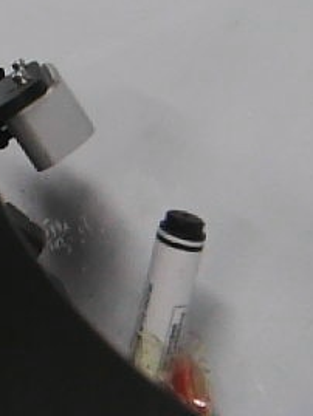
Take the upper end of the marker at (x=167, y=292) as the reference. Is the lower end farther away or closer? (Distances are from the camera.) Farther away.
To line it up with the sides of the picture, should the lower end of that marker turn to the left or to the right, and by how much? Turn it 13 degrees right.
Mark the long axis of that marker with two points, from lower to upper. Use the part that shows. (x=146, y=376) and (x=186, y=211)
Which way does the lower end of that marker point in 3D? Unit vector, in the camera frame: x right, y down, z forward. [-0.26, 0.96, 0.15]
